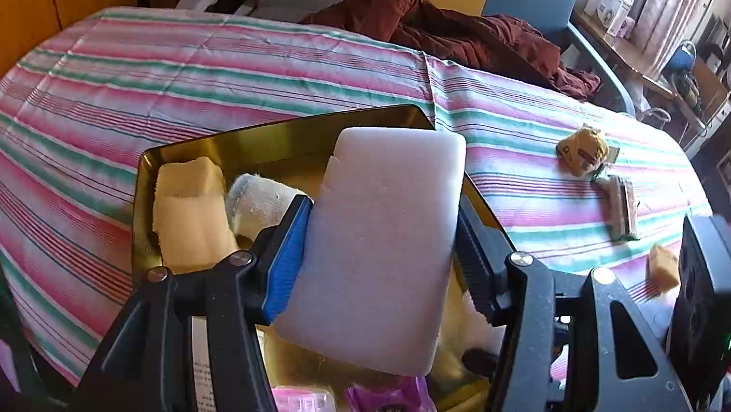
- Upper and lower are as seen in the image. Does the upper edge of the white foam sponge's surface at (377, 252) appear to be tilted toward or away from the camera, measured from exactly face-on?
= Away.
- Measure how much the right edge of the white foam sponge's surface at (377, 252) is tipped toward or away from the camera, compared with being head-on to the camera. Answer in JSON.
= {"direction": "toward", "degrees": 10}
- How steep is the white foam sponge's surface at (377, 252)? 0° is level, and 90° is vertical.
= 23 deg.
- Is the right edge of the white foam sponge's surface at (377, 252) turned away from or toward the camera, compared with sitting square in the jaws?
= Toward.
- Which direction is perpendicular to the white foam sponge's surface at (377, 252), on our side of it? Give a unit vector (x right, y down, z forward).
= [-0.20, -0.33, -0.92]
